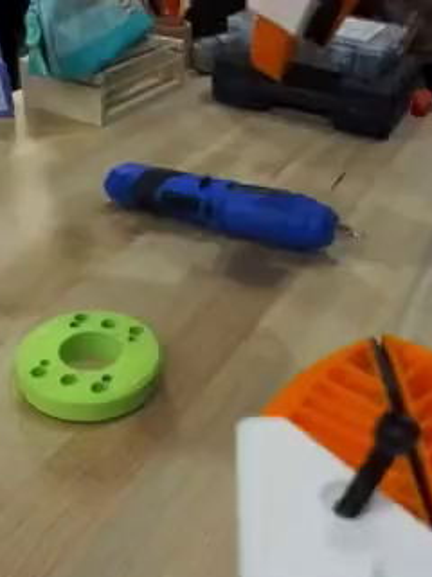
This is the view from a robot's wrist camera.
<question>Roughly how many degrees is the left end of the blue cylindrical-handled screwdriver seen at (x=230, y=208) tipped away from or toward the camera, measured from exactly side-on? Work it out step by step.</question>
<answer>Ends: left (x=105, y=179); right (x=353, y=235)
Axis, right to left (right, down, forward): [-0.93, -0.24, 0.29]
Result: away by 18 deg</answer>
